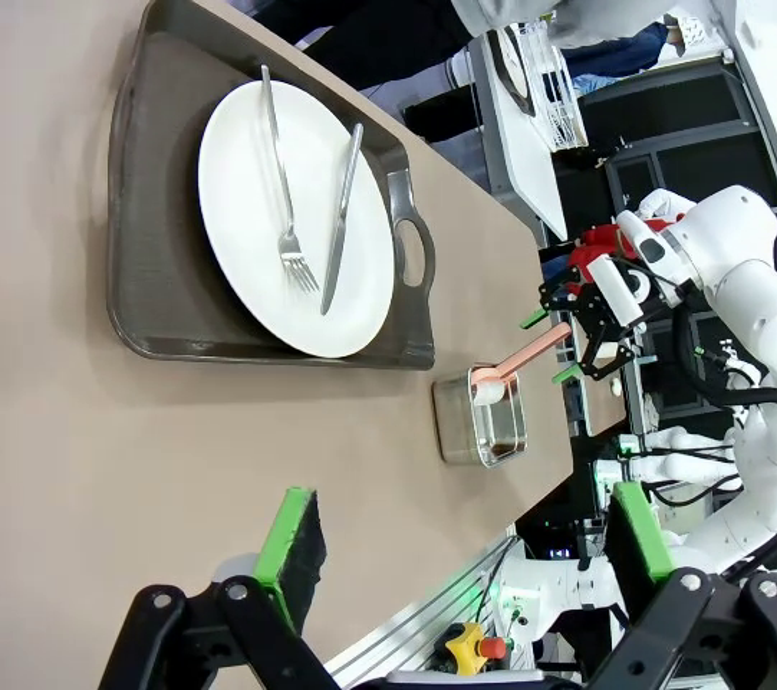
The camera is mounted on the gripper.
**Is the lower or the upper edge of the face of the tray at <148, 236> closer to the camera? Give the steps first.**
Normal (right, down, forward): x=0.79, y=-0.18, z=-0.59
Result: Lower

